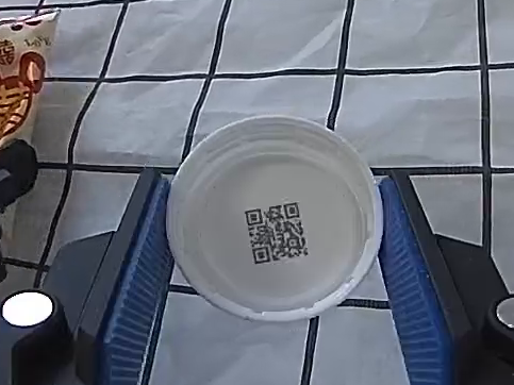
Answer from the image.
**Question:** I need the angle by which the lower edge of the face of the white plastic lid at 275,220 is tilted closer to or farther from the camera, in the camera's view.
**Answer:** 0 deg

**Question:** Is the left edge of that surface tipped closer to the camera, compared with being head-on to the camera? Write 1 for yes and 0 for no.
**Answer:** 0

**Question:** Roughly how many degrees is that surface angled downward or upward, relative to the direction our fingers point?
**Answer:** 32 deg upward

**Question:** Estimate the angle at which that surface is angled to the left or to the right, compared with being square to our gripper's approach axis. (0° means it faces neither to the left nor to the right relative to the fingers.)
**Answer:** 16 deg to the left

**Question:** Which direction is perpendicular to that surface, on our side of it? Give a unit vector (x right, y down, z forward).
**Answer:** [-0.26, -0.05, -0.96]

